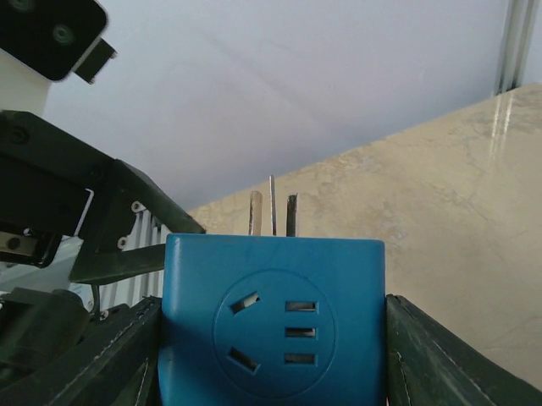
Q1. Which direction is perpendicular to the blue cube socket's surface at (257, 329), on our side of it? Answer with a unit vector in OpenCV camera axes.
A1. x=0.04, y=-0.14, z=-0.99

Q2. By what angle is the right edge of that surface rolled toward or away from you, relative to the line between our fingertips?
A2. away by 3 deg

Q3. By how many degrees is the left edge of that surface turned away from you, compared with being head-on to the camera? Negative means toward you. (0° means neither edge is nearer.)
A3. 0

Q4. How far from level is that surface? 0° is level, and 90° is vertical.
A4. 44 deg

